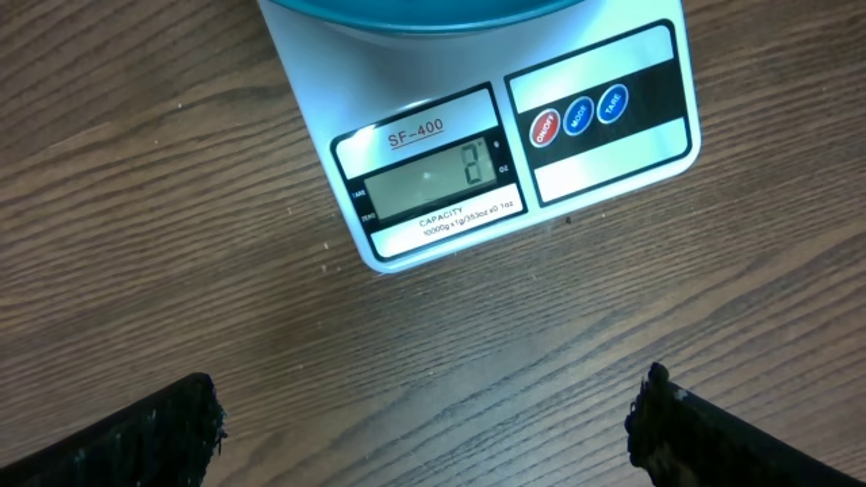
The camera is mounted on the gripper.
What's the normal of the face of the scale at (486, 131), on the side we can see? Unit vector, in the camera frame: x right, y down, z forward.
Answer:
(0.06, 0.29, -0.95)
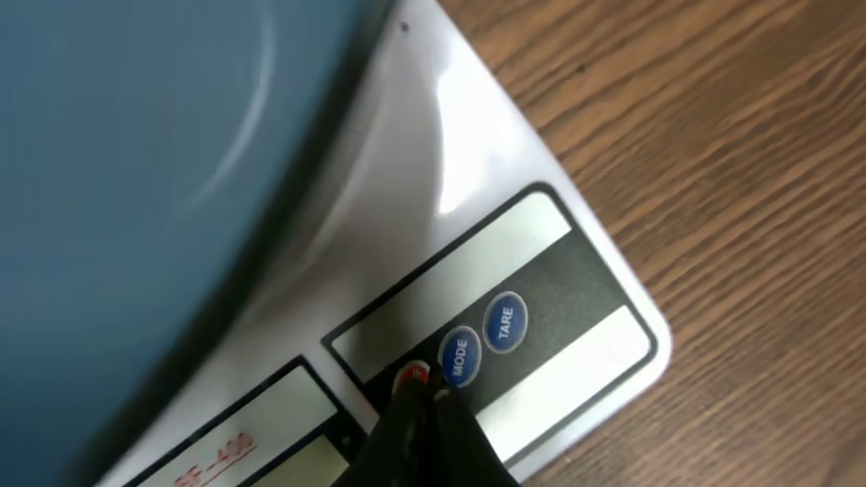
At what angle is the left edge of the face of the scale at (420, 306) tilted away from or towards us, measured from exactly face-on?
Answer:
Towards by 1 degree
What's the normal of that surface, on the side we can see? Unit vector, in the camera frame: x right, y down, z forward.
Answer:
(0.04, 0.04, -1.00)
